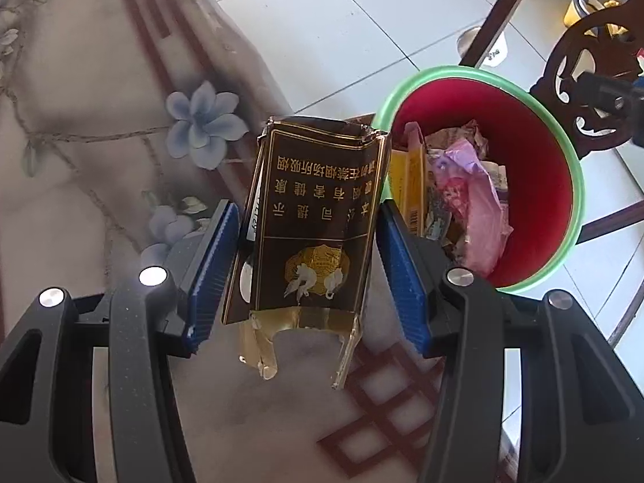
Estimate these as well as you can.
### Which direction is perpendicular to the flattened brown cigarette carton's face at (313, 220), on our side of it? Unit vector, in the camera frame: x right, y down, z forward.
[0.24, 0.12, -0.96]

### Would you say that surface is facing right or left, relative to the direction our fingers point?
right

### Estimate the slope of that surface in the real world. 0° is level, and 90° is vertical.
18 degrees

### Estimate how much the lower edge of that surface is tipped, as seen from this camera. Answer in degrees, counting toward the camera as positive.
-4

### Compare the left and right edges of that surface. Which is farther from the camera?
the right edge

